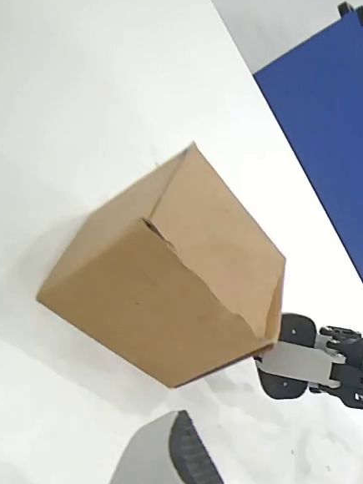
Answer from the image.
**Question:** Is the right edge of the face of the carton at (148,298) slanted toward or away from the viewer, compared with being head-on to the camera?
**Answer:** toward

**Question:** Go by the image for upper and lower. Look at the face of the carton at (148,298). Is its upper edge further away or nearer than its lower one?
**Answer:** nearer

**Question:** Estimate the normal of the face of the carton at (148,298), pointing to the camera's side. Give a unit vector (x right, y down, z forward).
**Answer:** [-0.27, 0.54, -0.80]

